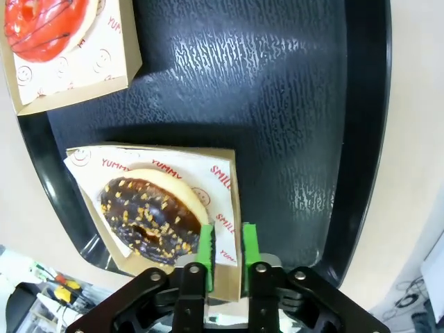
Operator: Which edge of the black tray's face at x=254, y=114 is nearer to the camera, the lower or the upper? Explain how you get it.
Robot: Normal (right, down, forward): x=-0.19, y=0.49, z=-0.85
Result: The upper edge
